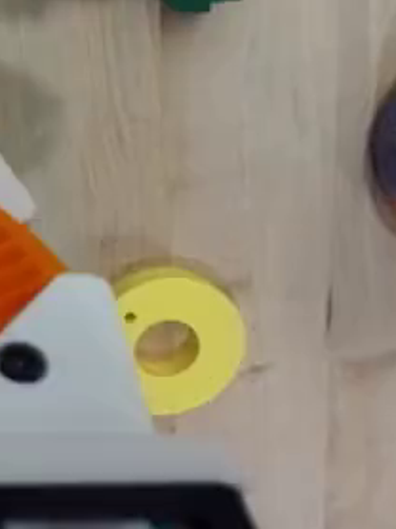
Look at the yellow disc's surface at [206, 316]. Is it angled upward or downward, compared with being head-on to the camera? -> down
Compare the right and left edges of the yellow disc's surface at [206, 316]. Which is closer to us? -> left
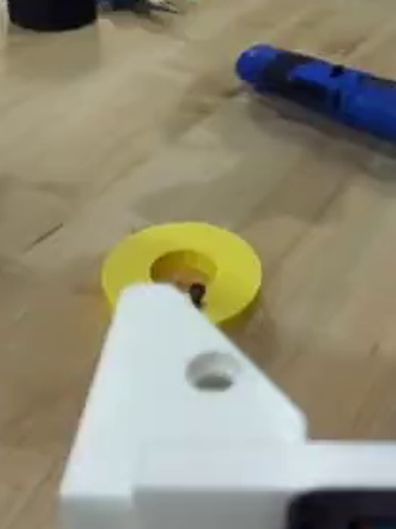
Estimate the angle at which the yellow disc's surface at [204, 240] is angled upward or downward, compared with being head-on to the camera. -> 49° up
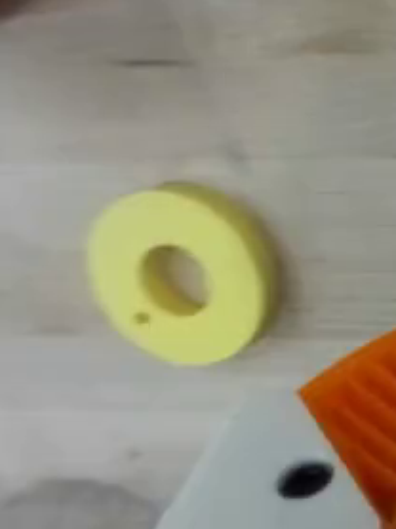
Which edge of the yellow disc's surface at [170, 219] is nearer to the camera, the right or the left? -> right
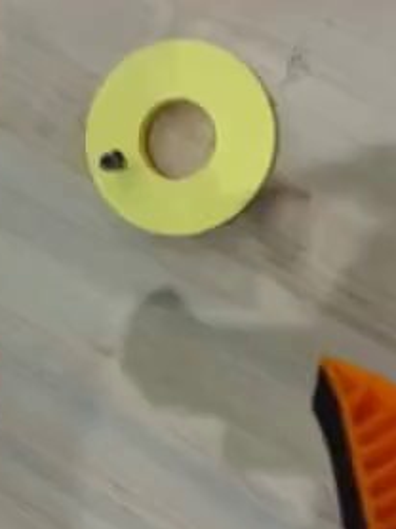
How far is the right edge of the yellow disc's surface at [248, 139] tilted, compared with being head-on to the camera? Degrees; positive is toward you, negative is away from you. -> 6
